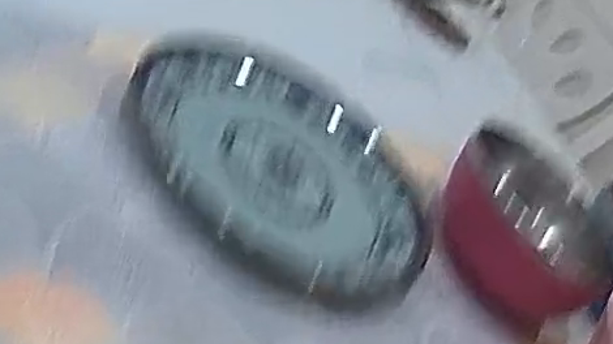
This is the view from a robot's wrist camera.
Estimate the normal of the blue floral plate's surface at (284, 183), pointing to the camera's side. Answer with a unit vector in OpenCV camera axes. x=0.51, y=-0.69, z=-0.51
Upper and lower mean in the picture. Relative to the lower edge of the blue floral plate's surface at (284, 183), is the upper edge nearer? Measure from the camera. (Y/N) N
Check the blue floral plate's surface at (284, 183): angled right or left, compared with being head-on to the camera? Right
